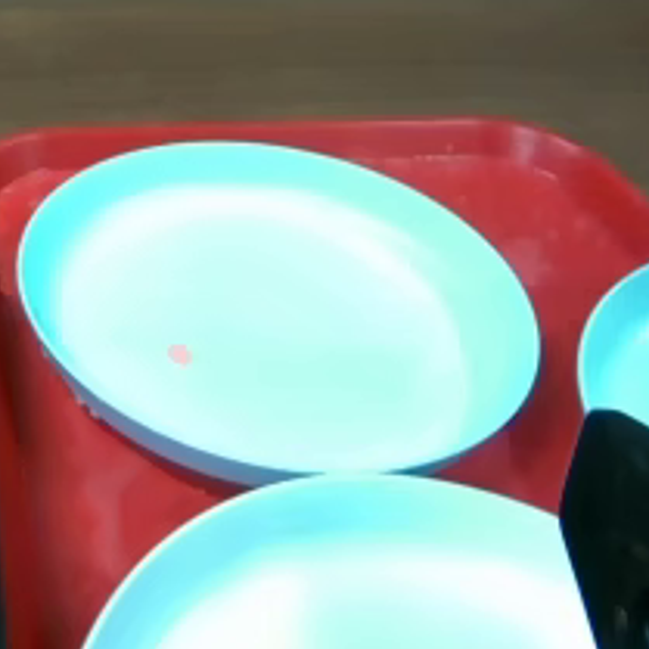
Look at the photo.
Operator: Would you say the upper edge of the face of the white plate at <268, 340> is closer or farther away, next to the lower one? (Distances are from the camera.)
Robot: Farther away.
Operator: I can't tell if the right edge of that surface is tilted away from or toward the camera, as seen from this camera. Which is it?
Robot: Away.
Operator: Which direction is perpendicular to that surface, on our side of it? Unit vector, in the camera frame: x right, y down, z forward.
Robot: [0.19, -0.75, -0.63]
